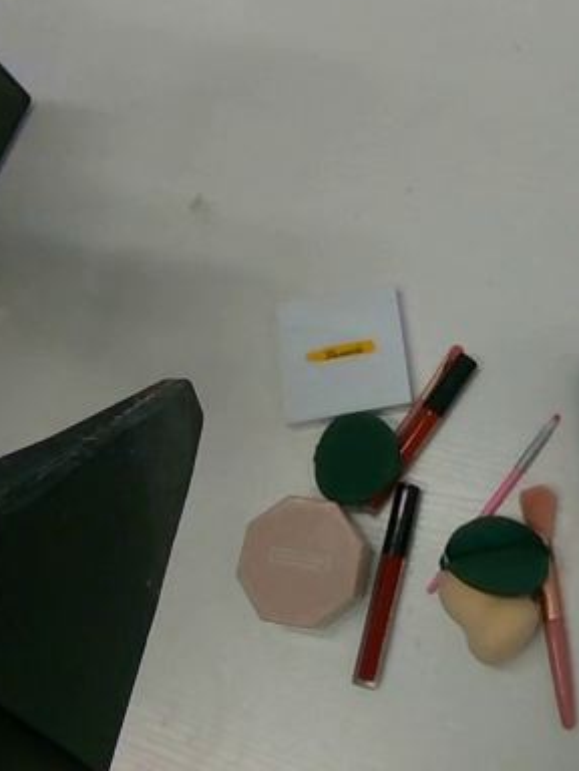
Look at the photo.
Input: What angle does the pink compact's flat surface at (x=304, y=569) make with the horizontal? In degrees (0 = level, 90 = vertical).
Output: 1 degree
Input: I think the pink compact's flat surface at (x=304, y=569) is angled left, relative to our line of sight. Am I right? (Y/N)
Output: Y
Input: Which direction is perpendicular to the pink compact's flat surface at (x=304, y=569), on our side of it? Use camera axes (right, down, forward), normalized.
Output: [-0.28, -0.26, -0.92]
